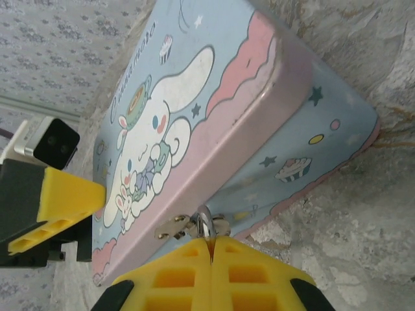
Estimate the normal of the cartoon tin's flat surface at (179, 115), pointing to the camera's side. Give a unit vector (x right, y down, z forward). (-0.80, -0.17, -0.58)
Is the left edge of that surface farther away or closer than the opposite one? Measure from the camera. farther away
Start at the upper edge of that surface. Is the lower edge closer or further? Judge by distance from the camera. closer
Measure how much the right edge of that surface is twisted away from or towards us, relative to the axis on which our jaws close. 52 degrees towards
